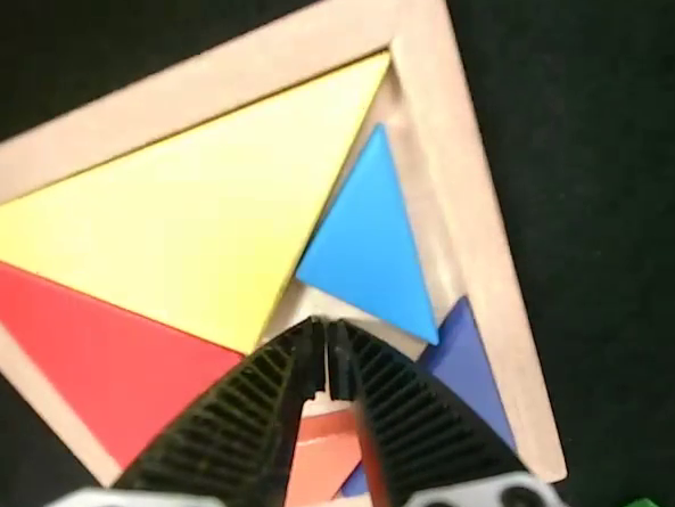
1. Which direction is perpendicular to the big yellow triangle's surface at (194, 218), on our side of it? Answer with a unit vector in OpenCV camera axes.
(-0.06, 0.45, -0.89)
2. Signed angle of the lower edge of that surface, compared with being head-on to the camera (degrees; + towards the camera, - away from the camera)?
-24
